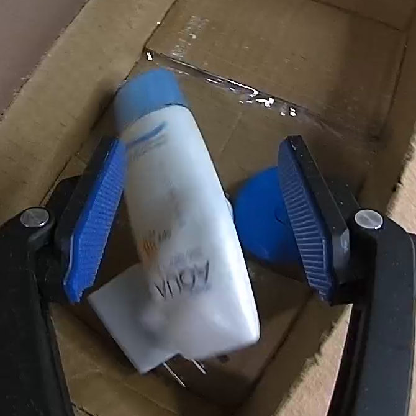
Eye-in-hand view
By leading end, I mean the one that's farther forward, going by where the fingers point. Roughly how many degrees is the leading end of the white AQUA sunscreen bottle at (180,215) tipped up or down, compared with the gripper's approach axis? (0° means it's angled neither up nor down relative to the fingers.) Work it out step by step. Ends: upper (146,71); lower (220,355)
Axis, lower to upper (right, down, forward): x=-0.26, y=-0.91, z=0.32
Fingers: x=-0.02, y=-0.63, z=0.78
Result: 31 degrees up
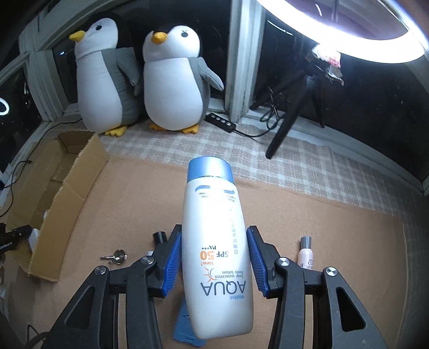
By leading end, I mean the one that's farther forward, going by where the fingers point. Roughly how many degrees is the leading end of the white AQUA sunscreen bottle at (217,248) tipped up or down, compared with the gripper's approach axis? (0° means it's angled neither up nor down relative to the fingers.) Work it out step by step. Ends: upper (210,155); lower (225,338)
Axis, lower to upper (right, down, forward): x=-0.07, y=-0.80, z=0.60
Fingers: x=0.00, y=-0.19, z=0.98
Result: 43 degrees up
